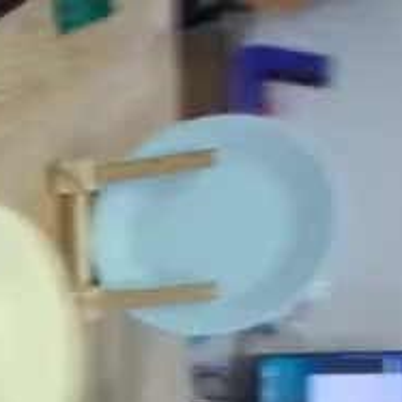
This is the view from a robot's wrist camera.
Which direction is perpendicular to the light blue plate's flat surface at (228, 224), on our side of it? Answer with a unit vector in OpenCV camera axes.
x=0.07, y=-0.05, z=-1.00
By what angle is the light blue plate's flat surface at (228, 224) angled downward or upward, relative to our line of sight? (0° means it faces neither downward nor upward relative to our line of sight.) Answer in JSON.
{"direction": "up", "degrees": 1}
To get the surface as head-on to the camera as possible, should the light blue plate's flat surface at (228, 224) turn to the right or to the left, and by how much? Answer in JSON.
{"turn": "left", "degrees": 5}
